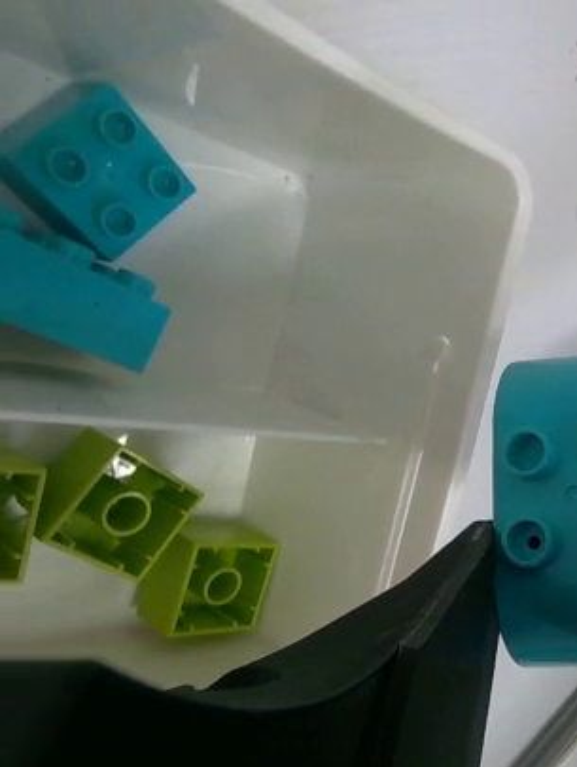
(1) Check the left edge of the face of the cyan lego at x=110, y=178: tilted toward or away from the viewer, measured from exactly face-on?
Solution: Toward the viewer
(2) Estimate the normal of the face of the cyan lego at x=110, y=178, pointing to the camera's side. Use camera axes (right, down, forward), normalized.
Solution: (0.57, 0.18, -0.80)
